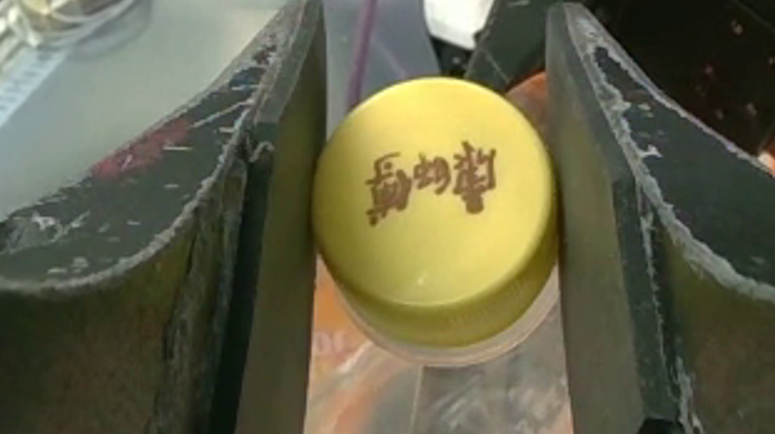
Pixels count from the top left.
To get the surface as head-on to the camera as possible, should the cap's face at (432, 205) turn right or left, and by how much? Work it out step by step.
Normal (right, down, forward): (-0.15, -0.29, -0.95)
Result: turn it right by 7 deg
